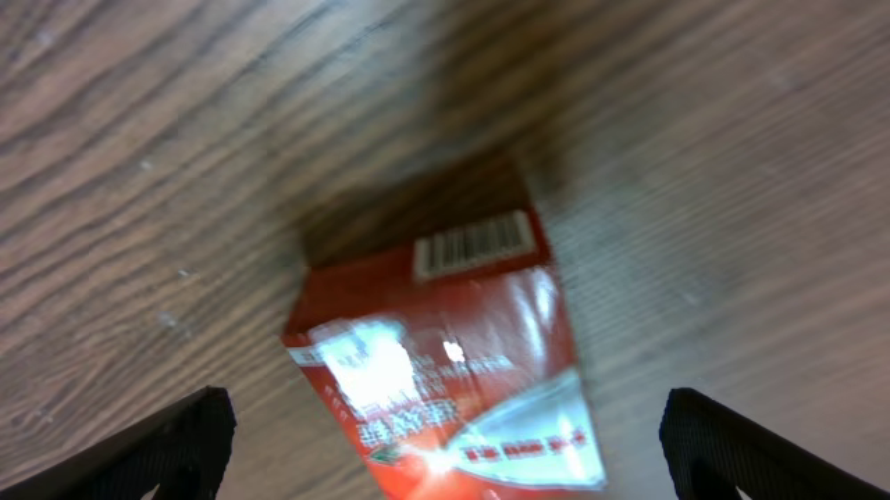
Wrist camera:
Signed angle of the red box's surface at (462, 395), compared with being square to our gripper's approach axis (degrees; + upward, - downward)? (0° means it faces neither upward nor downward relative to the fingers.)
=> -1
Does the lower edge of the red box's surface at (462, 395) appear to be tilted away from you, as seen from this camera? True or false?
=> True.
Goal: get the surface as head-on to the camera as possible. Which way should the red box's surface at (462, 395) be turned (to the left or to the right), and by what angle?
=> Turn it to the left by 3°.
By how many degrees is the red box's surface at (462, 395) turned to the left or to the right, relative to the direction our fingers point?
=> To the right by 1°.
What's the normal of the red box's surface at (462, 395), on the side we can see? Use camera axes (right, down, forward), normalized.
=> x=0.01, y=0.44, z=-0.90
